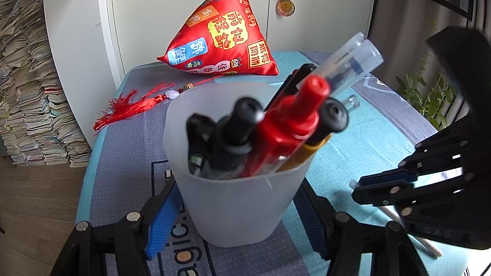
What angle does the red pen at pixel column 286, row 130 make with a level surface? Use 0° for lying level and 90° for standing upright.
70°
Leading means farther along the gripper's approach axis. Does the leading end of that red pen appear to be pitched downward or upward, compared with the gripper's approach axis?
Down
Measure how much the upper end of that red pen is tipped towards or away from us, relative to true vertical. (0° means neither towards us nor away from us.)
Away by 2°
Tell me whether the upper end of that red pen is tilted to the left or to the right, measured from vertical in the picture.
Right
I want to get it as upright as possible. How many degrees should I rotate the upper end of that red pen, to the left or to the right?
Turn it left by 20°
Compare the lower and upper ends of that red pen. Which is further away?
Lower
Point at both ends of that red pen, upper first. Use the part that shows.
column 325, row 79 and column 245, row 179
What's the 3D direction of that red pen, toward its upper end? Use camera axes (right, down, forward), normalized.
[0.40, -0.63, -0.67]
